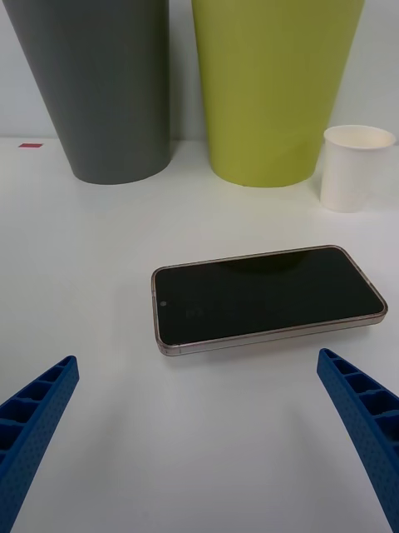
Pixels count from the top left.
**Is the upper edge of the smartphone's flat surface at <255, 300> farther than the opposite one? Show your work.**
Normal (right, down, forward): [-0.03, -0.74, -0.67]
Result: Yes.

